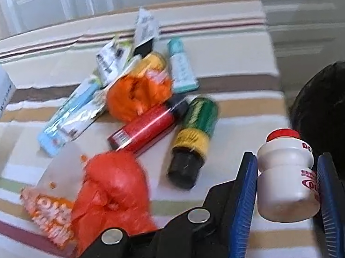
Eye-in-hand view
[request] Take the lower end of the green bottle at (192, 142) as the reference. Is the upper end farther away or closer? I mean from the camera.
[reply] Farther away.
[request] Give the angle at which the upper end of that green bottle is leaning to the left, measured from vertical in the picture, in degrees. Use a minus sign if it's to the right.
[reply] -17
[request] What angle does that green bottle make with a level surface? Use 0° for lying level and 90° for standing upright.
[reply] 7 degrees.
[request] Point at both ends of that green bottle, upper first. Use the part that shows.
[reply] (206, 97) and (178, 187)
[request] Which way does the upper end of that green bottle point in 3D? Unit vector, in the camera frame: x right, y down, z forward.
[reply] x=0.31, y=-0.77, z=0.56
